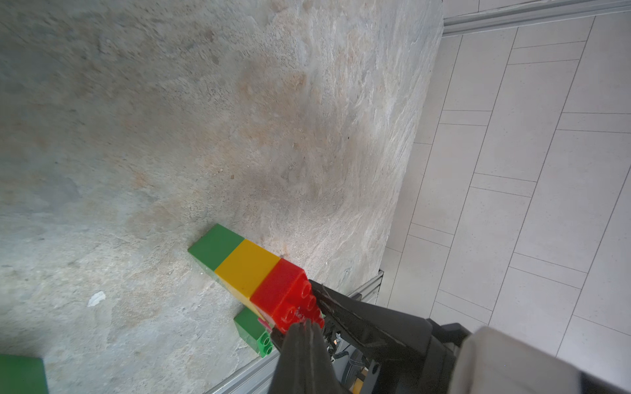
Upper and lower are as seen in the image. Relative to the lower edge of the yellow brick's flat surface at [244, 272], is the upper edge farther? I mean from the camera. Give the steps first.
Normal (right, down, forward): (-0.22, -0.74, -0.64)
Result: yep
